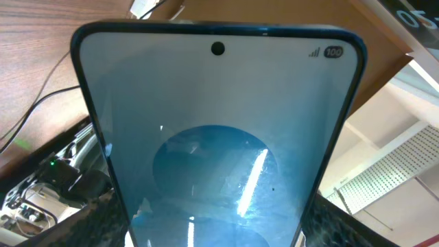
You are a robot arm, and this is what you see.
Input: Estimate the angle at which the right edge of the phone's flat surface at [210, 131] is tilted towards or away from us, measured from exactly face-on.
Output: Towards by 2°
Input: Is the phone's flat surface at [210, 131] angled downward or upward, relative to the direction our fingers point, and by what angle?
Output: Down by 2°
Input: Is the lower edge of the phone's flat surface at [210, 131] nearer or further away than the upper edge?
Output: Further away
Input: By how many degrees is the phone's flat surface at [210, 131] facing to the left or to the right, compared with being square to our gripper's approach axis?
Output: 0°
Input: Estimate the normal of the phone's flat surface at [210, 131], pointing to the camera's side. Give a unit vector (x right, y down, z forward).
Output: (0.00, 0.47, -0.88)
